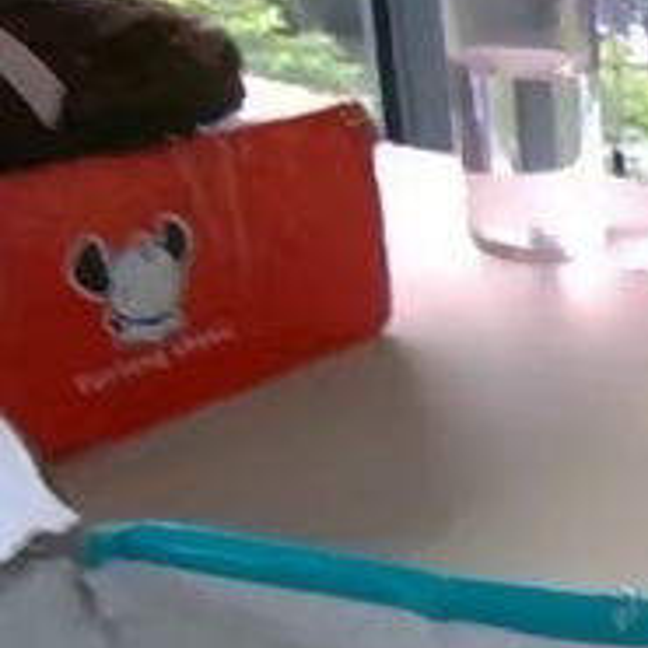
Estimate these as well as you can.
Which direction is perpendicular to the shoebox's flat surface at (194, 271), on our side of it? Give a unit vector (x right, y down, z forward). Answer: x=0.71, y=0.19, z=-0.67
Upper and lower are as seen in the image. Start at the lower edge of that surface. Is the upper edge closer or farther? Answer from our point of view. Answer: closer
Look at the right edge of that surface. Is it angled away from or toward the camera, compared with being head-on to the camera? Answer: away from the camera
